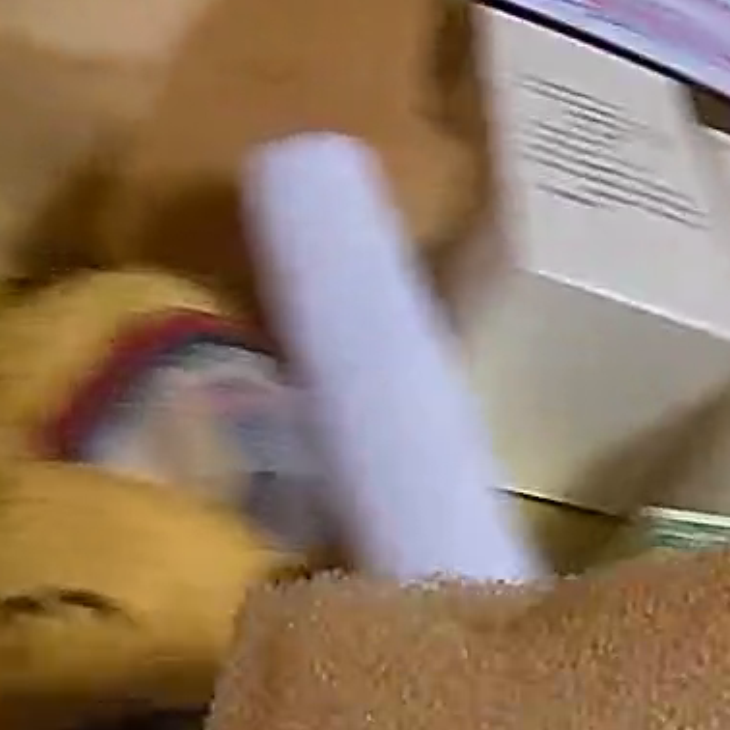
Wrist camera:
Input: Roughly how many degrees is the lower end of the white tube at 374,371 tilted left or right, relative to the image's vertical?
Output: right by 19°
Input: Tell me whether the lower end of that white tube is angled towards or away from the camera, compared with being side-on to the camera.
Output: towards
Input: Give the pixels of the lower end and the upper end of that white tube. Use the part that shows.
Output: 458,608 and 294,135
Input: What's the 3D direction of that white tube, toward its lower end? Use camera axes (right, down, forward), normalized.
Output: (0.27, 0.77, -0.58)
